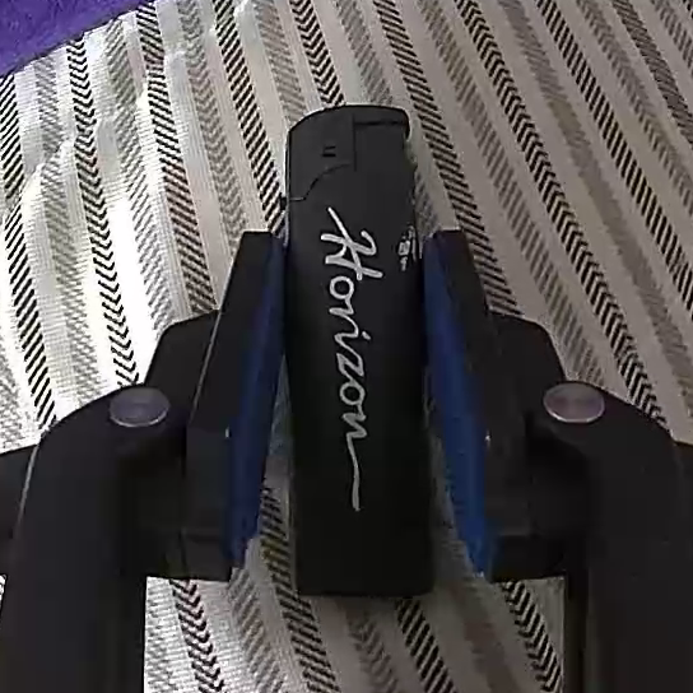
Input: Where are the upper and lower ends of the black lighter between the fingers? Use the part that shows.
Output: x=342, y=106 and x=370, y=601
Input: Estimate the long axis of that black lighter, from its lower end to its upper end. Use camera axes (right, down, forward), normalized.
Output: [-0.05, -0.99, 0.14]
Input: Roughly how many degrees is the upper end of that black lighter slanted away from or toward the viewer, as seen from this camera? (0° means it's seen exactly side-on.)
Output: 8 degrees away
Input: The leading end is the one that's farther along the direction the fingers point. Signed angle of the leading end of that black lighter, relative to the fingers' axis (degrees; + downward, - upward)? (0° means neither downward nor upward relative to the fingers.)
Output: -45
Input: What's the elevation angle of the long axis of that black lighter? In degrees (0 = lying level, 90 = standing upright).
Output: 3 degrees
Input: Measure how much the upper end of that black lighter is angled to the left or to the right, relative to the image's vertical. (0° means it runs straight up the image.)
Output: 3 degrees left
